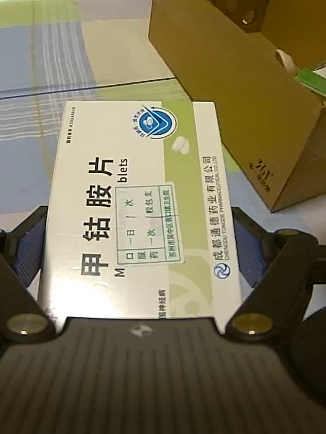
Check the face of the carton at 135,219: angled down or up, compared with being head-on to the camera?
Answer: Up.
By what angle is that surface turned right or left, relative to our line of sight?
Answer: 0°.
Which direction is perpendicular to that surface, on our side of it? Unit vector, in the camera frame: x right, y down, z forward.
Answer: x=0.06, y=-0.43, z=-0.90
